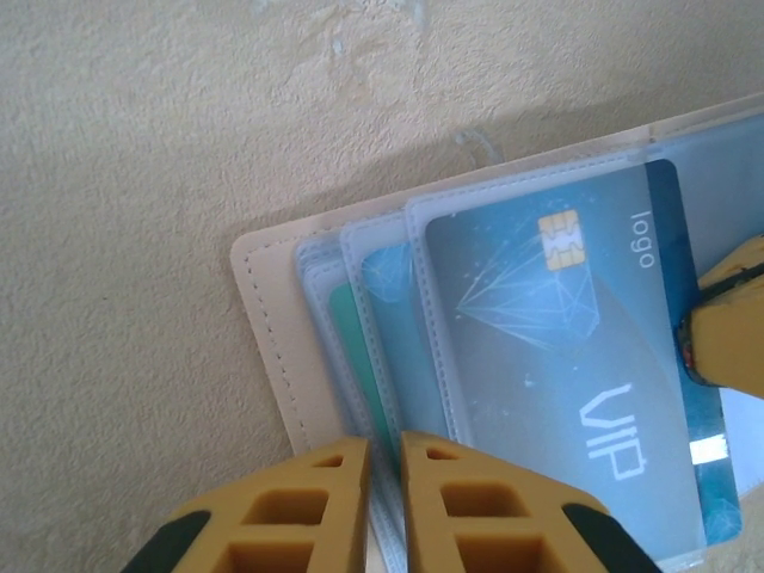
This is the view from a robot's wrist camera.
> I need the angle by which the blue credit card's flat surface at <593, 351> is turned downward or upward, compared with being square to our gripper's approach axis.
up by 21°
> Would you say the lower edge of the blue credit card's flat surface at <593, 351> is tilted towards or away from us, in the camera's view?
away
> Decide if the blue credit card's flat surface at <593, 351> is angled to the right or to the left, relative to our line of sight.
right
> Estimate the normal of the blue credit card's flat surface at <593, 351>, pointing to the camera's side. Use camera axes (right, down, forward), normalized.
x=0.13, y=0.10, z=-0.99
